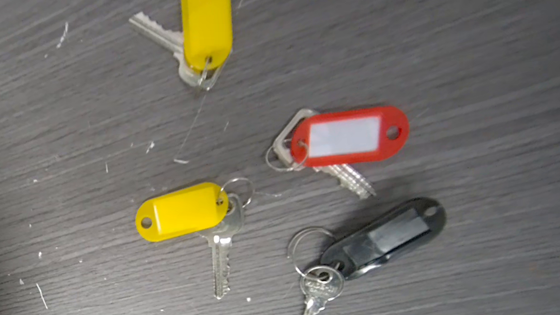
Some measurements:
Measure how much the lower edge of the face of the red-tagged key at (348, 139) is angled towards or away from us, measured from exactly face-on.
6 deg towards us
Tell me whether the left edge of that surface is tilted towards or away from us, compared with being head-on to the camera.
Towards us
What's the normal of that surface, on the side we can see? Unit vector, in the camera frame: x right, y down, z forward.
x=0.30, y=-0.09, z=-0.95
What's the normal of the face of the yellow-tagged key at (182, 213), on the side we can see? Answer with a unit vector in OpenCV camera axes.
x=0.24, y=-0.14, z=-0.96
